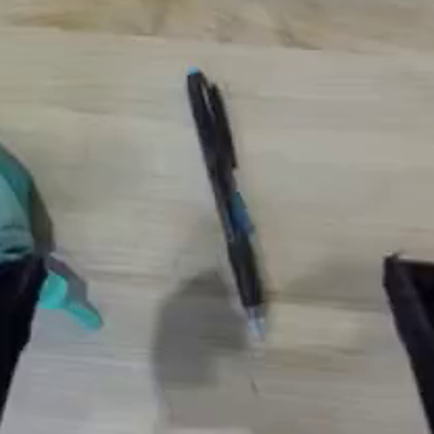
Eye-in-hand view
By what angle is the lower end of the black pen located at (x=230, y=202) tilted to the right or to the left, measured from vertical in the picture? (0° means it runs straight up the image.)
to the right by 13°
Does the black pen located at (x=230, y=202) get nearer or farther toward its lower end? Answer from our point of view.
nearer
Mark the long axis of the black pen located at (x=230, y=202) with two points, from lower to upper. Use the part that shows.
(x=261, y=336) and (x=198, y=68)
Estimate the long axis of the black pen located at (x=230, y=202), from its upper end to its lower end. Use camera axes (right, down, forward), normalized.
x=0.22, y=0.97, z=-0.13
